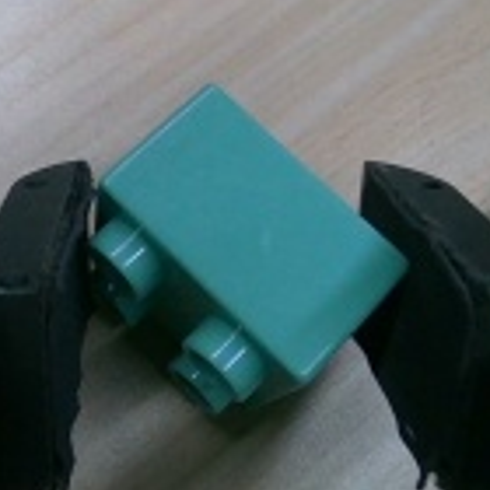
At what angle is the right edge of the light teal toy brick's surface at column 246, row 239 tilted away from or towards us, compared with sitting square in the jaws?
4 deg away
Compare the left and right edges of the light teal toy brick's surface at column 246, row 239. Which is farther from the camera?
right
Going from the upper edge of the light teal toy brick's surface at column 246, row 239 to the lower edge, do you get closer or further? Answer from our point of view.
closer
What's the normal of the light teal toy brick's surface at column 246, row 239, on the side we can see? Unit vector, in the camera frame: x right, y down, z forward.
(0.17, -0.33, -0.93)
